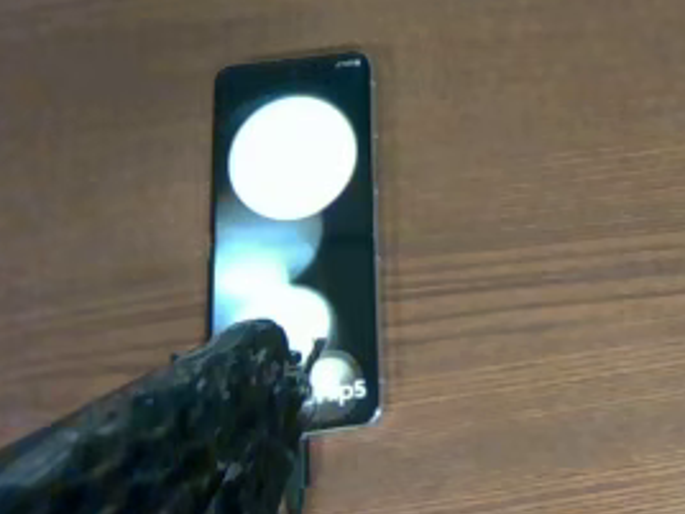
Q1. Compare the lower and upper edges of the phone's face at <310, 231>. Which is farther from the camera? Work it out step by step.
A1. Normal (right, down, forward): (-0.33, -0.13, -0.94)
Result: Upper.

